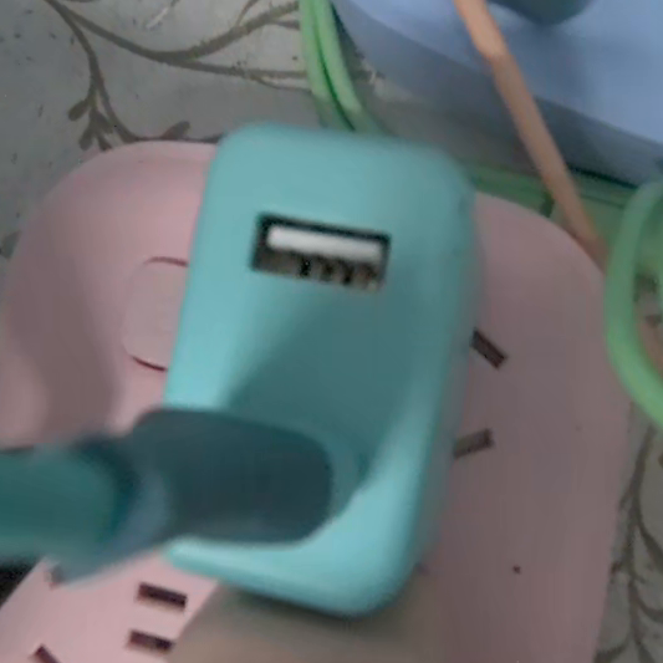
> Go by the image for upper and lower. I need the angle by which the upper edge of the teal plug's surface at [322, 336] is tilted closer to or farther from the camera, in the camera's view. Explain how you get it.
Normal (right, down, forward): [-0.17, -0.06, -0.98]
Result: 3° farther
